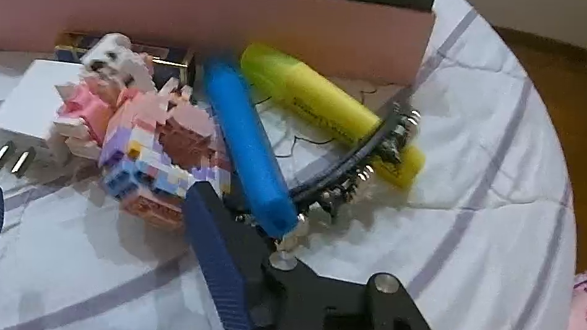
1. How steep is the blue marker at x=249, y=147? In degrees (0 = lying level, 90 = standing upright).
10°
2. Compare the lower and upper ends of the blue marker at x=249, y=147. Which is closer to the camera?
Lower
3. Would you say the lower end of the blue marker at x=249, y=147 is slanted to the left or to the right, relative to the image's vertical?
Right
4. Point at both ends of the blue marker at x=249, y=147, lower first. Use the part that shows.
x=280, y=238 and x=213, y=57
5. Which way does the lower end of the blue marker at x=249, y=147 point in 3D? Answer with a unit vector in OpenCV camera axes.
[0.34, 0.70, -0.63]
